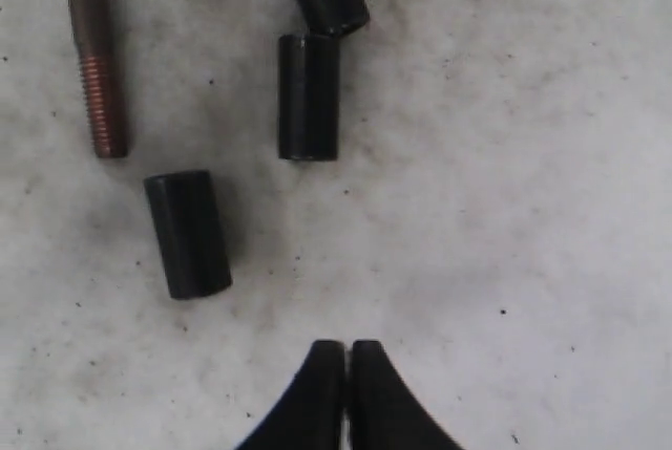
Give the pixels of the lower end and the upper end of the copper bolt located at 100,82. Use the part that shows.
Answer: 114,157 and 86,0
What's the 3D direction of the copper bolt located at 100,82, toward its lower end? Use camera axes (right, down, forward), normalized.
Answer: [0.09, 0.98, 0.20]
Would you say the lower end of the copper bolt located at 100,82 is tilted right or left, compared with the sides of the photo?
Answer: Right
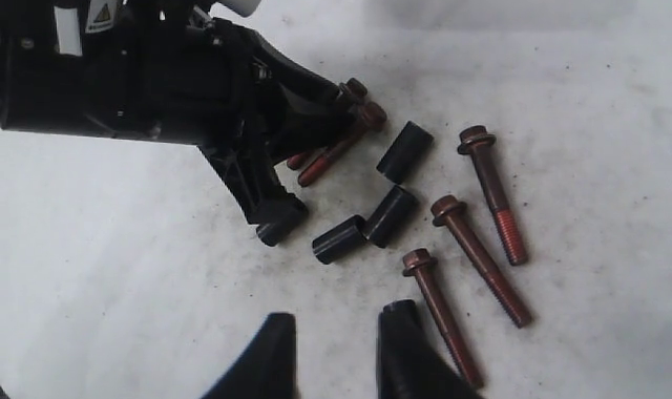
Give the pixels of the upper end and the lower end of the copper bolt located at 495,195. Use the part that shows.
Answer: 470,127 and 521,264
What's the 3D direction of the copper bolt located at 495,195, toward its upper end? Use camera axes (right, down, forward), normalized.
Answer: [-0.24, -0.92, 0.33]
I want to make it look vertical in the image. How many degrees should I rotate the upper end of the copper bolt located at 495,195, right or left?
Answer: Turn it 20 degrees right
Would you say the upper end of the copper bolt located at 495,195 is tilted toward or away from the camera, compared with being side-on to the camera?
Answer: Away
